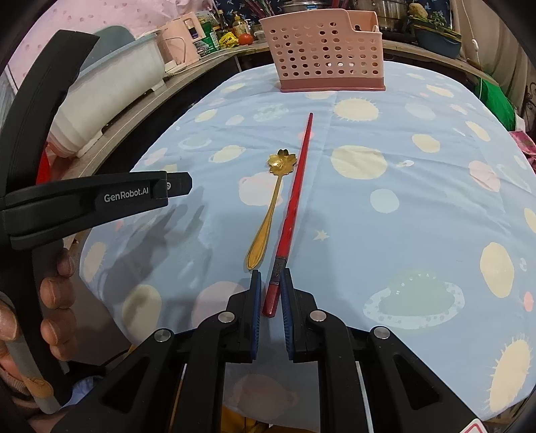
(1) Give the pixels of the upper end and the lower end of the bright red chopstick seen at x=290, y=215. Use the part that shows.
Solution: x=311, y=113 and x=266, y=316
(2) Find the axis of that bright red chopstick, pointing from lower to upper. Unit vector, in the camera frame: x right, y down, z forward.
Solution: [0.24, -0.81, 0.54]
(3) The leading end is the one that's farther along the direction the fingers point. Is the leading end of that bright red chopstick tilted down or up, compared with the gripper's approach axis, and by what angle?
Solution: Up by 44°
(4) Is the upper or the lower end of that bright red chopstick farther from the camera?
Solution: Upper
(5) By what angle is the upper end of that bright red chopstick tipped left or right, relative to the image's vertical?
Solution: Right by 12°
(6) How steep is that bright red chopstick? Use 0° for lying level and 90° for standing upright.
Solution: 1°
